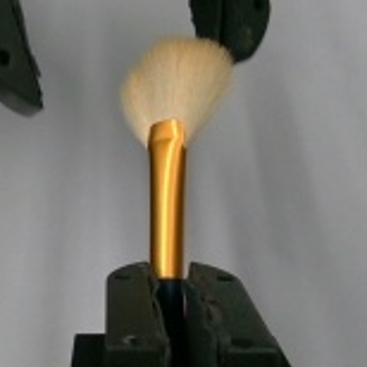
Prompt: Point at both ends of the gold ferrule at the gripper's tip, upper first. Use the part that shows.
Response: (167, 120) and (168, 277)

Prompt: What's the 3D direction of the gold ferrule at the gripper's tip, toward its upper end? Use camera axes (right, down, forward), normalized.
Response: (-0.01, -1.00, 0.01)

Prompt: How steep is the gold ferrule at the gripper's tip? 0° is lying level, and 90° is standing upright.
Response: 39 degrees

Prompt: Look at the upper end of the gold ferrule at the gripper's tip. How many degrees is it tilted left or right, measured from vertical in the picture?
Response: 0 degrees

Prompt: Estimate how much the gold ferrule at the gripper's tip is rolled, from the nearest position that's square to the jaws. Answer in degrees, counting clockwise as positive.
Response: -1

